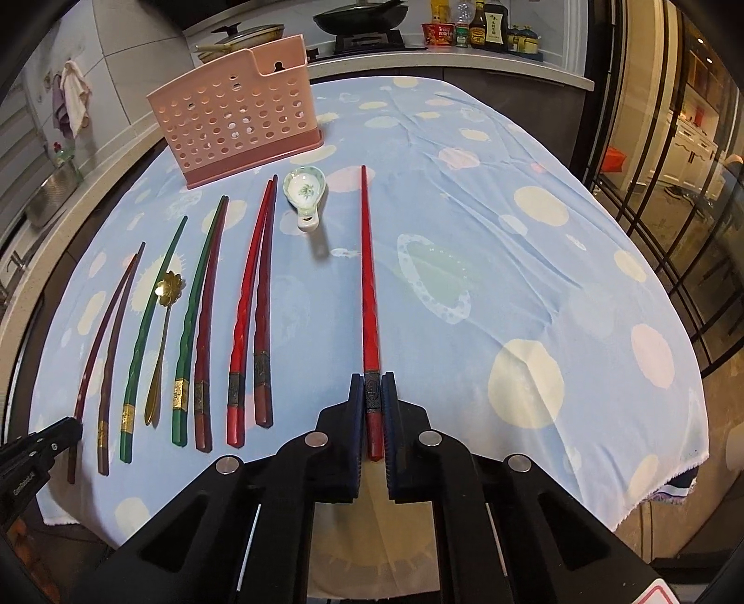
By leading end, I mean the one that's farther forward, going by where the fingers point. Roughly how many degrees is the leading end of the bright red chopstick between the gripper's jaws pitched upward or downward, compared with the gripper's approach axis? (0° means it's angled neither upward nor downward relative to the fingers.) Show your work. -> Ends: upper (363, 165); lower (376, 461)
Axis, lower to upper (right, down, forward): [-0.04, -0.79, 0.62]
Fingers: [0.00, -0.22, 0.98]
Result: 39 deg up
